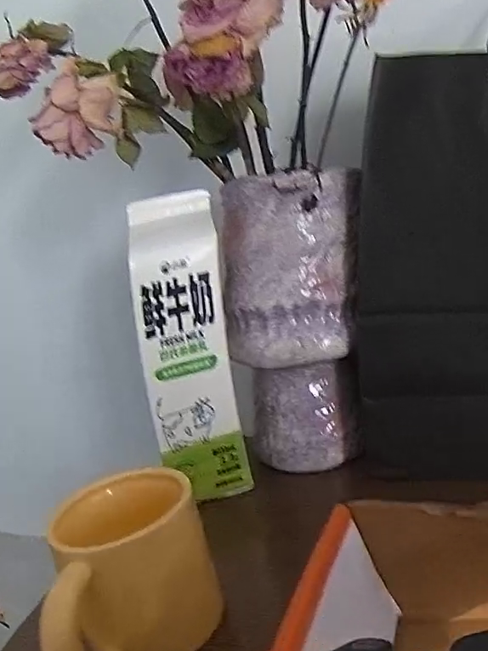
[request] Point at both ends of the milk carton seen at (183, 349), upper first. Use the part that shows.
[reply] (172, 194) and (213, 501)
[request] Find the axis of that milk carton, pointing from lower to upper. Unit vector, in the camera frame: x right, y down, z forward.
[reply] [-0.14, -0.98, -0.13]
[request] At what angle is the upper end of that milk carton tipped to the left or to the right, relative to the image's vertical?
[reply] Left by 8°.
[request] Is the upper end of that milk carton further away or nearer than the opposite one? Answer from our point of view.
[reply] Nearer.
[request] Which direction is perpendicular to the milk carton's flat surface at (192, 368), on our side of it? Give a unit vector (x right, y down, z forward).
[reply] [0.17, 0.12, -0.98]
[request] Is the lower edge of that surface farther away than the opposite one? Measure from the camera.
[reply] Yes.
